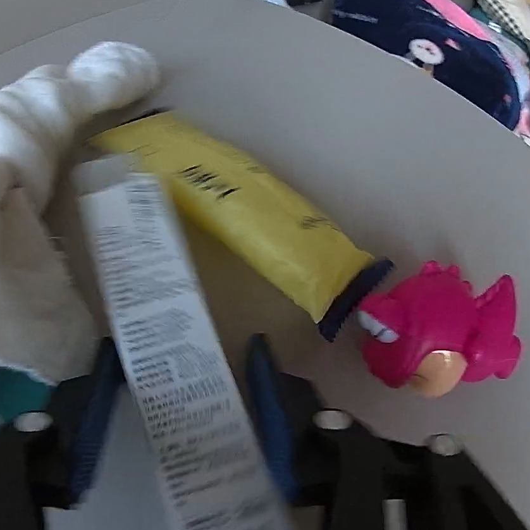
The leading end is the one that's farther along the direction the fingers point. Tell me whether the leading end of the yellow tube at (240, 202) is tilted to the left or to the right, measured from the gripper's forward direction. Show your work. Ends: left (113, 107); right (362, 305)
Axis, right to left (right, down, forward): x=-0.71, y=-0.62, z=0.33
Fingers: x=-0.20, y=-0.29, z=0.94
Result: left
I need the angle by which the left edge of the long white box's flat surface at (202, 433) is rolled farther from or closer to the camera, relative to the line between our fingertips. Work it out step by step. Normal (right, down, forward): x=0.13, y=-0.52, z=-0.85
Line between the fingertips: x=0.98, y=0.00, z=0.21
Result: farther by 3°
